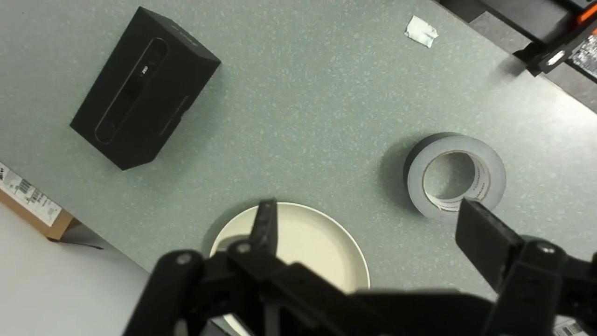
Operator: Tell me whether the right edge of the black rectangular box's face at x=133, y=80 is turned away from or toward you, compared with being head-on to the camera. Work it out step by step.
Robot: Normal (right, down, forward): (-0.16, 0.21, -0.97)
Result: toward
